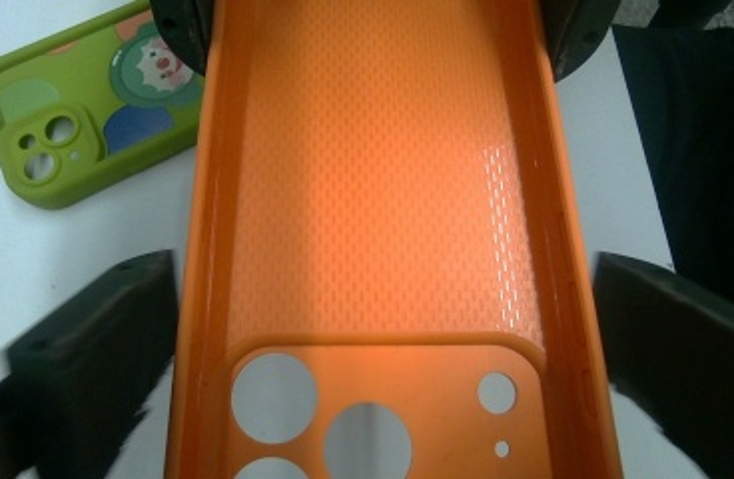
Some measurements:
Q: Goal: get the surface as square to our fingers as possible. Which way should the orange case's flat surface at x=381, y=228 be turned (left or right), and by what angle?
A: Turn it right by 1°.
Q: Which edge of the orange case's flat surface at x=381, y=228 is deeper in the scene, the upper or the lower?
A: Upper.
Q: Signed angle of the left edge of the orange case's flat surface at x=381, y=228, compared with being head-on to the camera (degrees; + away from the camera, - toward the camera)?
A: -5
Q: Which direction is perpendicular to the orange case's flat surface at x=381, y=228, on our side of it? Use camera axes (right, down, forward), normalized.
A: [0.04, -0.30, -0.95]
